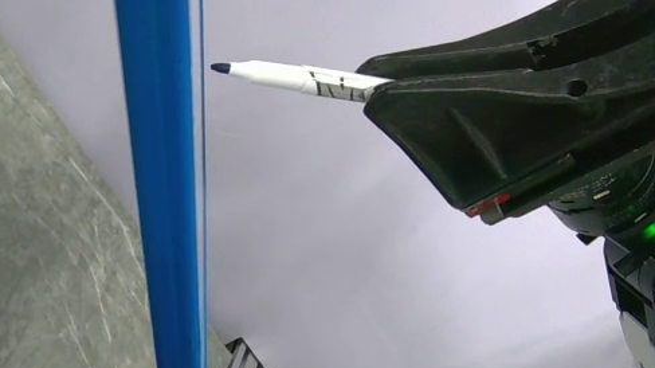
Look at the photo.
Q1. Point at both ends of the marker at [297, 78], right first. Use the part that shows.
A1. [385, 92] and [211, 66]

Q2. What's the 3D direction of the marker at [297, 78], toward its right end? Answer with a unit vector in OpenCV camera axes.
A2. x=0.89, y=0.10, z=0.45

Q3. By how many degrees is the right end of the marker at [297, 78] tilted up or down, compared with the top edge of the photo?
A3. 8° down.

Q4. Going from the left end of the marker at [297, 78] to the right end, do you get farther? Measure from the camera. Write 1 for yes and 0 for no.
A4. 1

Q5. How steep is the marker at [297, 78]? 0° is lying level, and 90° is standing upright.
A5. 40°.

